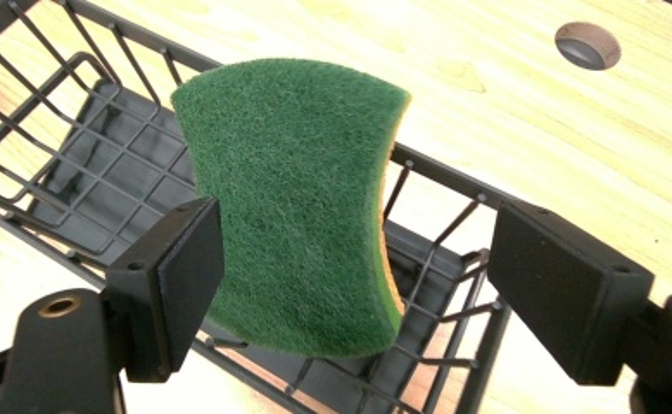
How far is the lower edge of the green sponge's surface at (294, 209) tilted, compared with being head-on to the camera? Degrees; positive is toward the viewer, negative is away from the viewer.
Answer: -16
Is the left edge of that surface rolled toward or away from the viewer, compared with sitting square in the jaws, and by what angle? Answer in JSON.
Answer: {"direction": "away", "degrees": 15}
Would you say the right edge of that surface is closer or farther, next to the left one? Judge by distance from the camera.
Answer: Closer.
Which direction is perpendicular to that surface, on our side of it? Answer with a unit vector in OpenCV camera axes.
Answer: x=-0.23, y=0.25, z=-0.94
